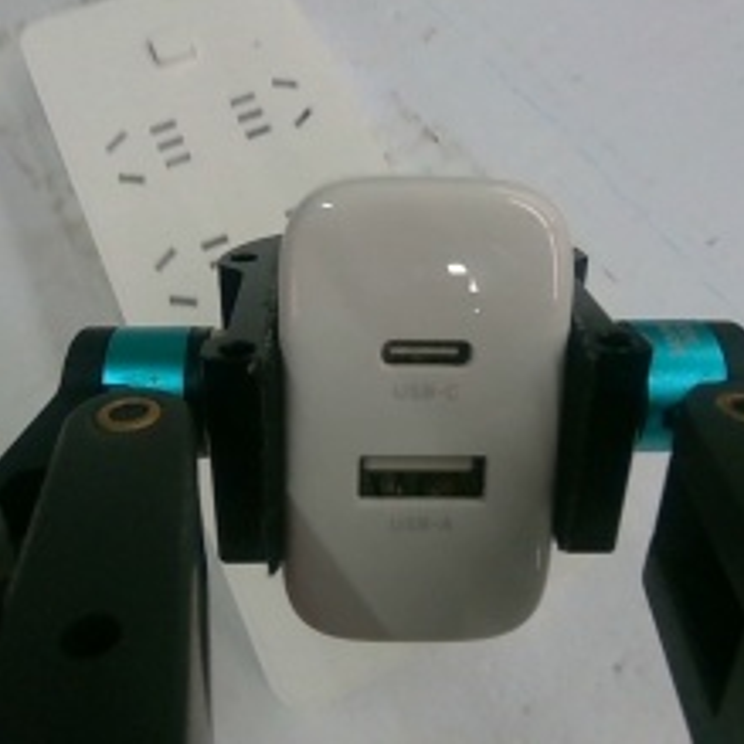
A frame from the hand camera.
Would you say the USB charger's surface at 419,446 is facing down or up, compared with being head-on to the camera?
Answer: Down.
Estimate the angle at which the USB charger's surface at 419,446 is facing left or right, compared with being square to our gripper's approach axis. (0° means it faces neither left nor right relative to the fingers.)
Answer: 1° left.
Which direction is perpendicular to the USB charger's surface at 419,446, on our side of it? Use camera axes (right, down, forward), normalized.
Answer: [0.03, 0.22, -0.97]
